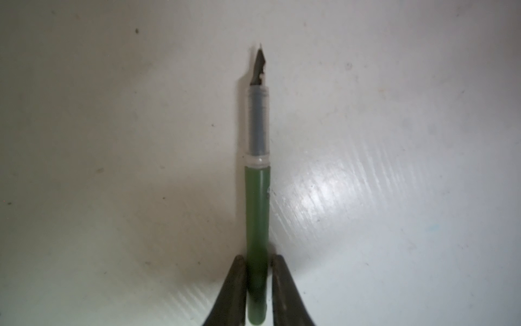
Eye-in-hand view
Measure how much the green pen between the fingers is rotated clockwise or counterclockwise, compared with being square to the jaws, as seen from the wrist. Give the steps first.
Ends: upper (258, 48); lower (256, 324)
Axis, lower to upper (right, down, forward): (0.01, -0.98, -0.18)
Fingers: (-0.01, -0.45, 0.89)
Result: clockwise by 1 degree
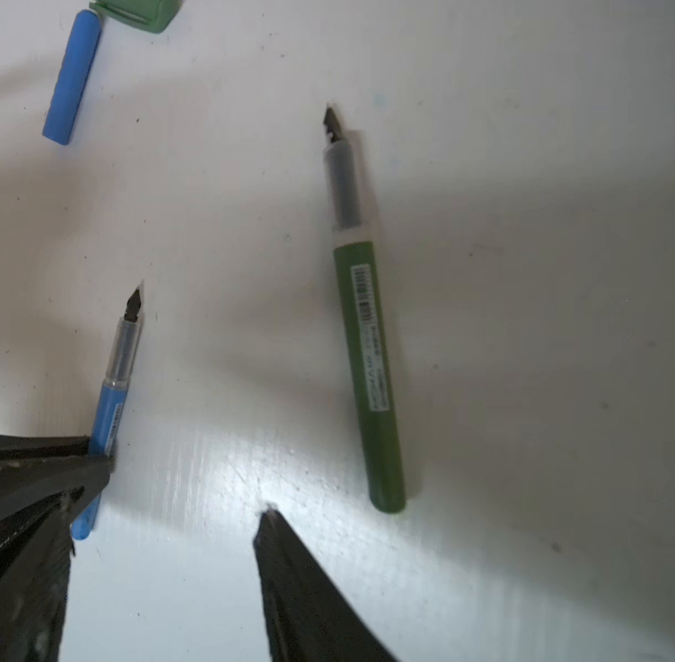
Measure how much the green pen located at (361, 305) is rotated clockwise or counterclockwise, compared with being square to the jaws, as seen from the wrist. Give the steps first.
Ends: upper (334, 104); lower (389, 513)
Axis, lower to upper (right, down, forward): (-0.12, -0.99, 0.00)
Fingers: (-0.39, -0.47, 0.80)
Result: counterclockwise by 7 degrees
